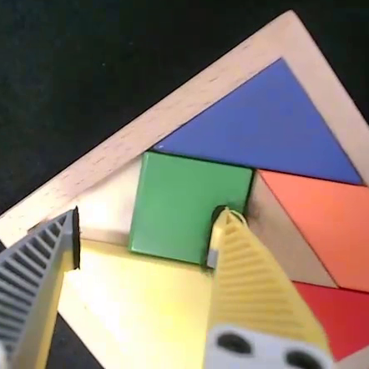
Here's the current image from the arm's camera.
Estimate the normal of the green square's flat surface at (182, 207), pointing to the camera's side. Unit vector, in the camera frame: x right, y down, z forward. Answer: [0.12, 0.25, -0.96]
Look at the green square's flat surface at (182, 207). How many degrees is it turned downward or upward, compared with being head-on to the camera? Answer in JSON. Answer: {"direction": "down", "degrees": 18}
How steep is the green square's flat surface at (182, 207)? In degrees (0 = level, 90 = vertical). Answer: 1°
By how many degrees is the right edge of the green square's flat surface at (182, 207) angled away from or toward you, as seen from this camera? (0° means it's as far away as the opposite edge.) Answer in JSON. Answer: {"direction": "away", "degrees": 7}
